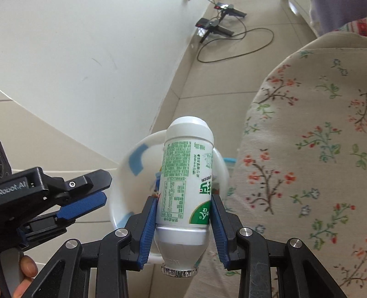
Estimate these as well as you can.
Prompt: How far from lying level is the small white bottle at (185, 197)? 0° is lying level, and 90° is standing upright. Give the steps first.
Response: Ends: upper (192, 116); lower (177, 276)
Axis, lower to upper (right, down, forward): (0.09, -0.94, 0.34)
Up: (-0.45, -0.40, -0.80)
Result: 4 degrees

